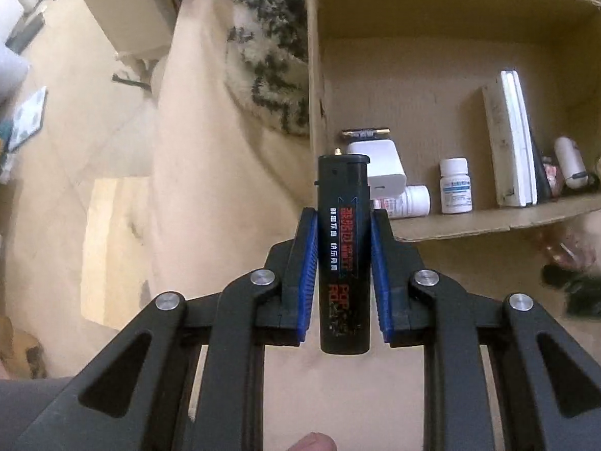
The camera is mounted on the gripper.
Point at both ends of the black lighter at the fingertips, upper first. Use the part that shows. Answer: (343, 154) and (346, 355)
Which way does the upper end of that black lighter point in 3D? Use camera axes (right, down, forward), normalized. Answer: [-0.01, -1.00, -0.09]
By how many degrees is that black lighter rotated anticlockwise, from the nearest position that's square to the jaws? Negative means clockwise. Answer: 1
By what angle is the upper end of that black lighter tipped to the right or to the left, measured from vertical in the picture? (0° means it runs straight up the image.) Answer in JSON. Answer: {"direction": "left", "degrees": 1}
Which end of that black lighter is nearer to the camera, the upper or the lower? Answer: Upper
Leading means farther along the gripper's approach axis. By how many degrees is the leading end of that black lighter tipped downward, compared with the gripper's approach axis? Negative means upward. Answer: -63
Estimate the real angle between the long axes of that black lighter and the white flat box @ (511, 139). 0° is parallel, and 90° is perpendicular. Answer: 4°
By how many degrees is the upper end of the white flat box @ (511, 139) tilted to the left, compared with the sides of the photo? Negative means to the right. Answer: 7
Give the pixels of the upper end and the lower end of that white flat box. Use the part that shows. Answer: (499, 71) and (517, 208)
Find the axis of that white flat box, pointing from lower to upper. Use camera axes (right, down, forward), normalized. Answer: [-0.07, -0.99, -0.12]
